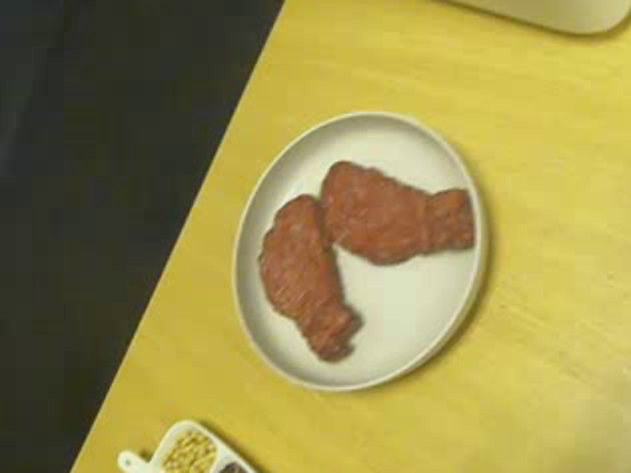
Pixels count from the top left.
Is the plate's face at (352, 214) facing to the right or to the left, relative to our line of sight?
to the left
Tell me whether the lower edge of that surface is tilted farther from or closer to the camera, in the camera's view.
closer to the camera
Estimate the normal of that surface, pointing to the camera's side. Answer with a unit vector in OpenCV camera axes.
(-0.60, -0.26, -0.76)
